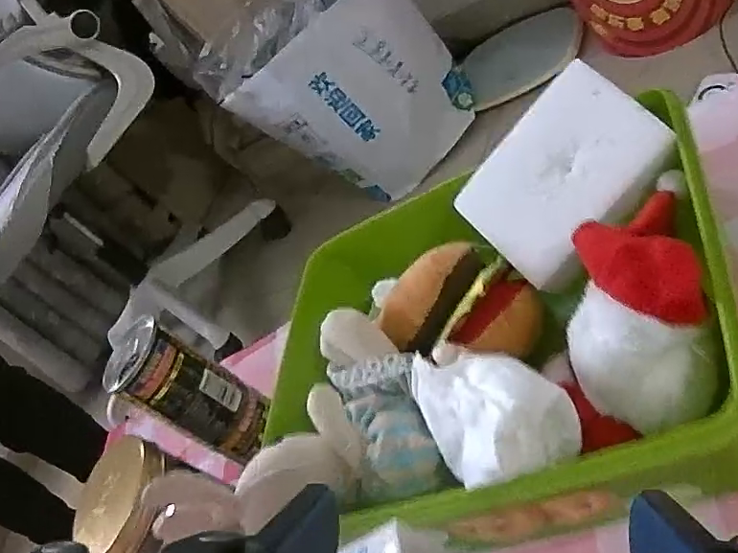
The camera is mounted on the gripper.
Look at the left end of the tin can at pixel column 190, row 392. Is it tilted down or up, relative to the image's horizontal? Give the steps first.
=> Ends: left column 117, row 343; right column 264, row 438
Result: Up
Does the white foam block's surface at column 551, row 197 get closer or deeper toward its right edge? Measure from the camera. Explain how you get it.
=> Normal (right, down, forward): [-0.58, -0.17, -0.79]
Result: Closer
